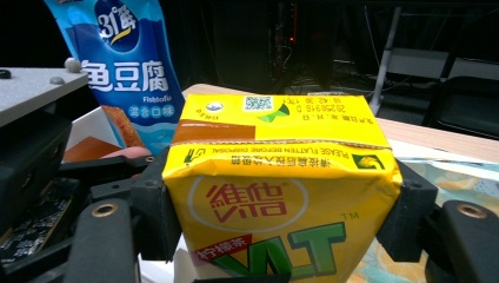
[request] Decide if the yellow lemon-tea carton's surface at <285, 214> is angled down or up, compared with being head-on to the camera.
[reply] down
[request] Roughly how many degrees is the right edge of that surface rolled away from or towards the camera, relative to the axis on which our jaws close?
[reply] 2 degrees towards
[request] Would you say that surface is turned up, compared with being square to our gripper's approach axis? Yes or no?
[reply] no
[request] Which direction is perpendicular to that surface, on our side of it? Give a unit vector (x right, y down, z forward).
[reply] [-0.03, 0.55, -0.83]
